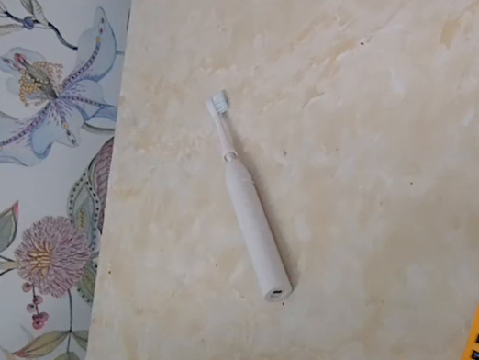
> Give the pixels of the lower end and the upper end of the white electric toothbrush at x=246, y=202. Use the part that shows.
x=280, y=301 and x=209, y=95
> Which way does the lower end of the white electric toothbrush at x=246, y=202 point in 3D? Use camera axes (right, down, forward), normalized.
x=0.24, y=0.69, z=-0.68
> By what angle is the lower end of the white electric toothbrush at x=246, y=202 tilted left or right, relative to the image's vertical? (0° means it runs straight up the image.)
Right by 19°
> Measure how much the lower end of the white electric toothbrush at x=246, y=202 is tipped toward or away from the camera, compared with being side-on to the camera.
Toward the camera by 42°
